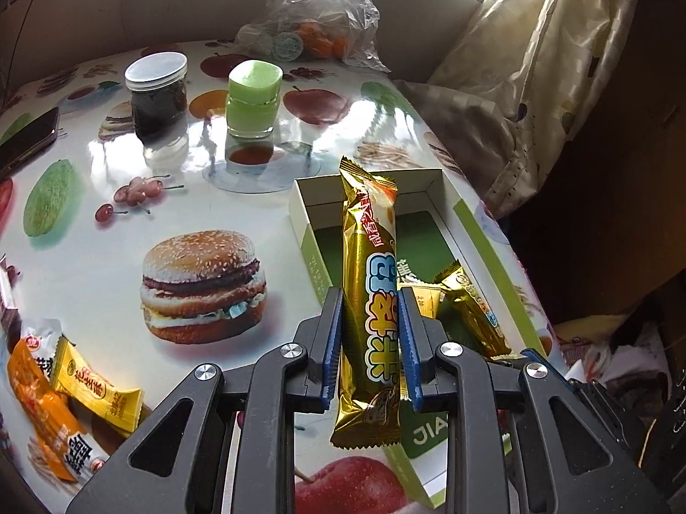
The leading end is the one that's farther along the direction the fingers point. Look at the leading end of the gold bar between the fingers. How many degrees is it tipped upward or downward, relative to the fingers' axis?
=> Up by 45 deg.
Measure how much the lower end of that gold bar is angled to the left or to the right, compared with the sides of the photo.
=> Left by 1 deg.
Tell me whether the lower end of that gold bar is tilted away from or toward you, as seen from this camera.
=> Toward.
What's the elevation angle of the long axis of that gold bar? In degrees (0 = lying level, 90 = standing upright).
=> 6 deg.
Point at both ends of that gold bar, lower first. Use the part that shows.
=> x=367, y=449 and x=371, y=157
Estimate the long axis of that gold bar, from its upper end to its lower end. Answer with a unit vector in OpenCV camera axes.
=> [-0.05, 0.92, -0.38]
